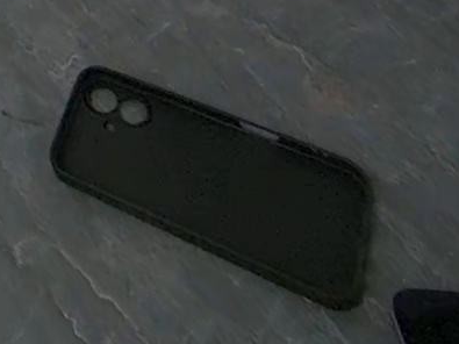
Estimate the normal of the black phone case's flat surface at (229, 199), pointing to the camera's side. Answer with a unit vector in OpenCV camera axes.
x=-0.01, y=-0.58, z=-0.81
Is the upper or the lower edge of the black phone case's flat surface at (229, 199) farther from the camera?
the upper edge
